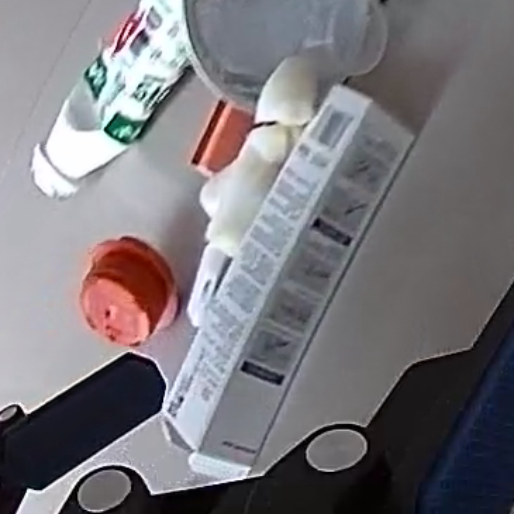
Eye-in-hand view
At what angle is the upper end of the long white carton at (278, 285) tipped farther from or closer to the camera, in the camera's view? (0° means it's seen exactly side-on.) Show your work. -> Ends: upper (379, 106); lower (192, 468)
Axis, lower to upper (right, down, forward): (0.50, -0.86, -0.11)
Result: Closer by 8°.
